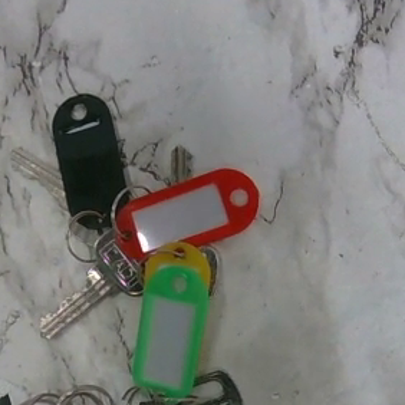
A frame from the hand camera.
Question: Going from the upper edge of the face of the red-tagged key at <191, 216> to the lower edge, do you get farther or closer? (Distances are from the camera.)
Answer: Closer

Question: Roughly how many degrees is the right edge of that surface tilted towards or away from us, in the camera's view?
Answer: 2 degrees away

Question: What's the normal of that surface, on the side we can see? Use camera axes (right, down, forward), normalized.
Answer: (0.04, -0.18, -0.98)

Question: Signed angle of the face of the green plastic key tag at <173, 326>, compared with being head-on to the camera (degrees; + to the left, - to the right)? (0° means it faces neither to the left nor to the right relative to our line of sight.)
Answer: 10

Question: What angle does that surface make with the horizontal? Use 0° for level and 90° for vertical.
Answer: 6 degrees

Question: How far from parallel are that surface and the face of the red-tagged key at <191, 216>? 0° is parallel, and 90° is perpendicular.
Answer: 11 degrees

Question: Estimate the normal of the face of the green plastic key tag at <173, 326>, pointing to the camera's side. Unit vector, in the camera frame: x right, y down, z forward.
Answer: (-0.12, -0.07, -0.99)

